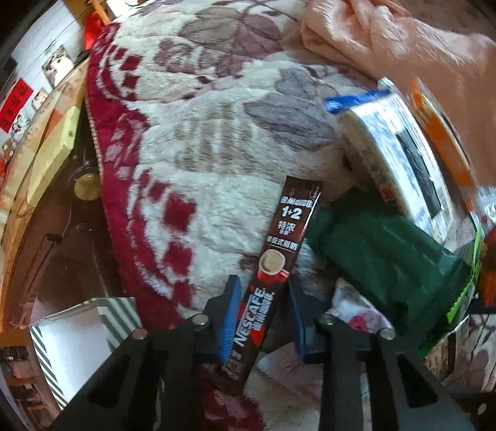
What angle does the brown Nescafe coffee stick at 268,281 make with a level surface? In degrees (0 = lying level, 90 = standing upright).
0 deg
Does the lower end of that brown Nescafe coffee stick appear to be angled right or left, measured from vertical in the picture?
left
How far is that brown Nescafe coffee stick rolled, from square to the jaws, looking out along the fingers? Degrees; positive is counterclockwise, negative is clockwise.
-21
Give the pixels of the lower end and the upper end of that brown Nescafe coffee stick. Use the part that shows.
229,383 and 302,175
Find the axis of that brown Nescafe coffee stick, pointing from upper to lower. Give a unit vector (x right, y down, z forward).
[-0.34, 0.92, -0.21]
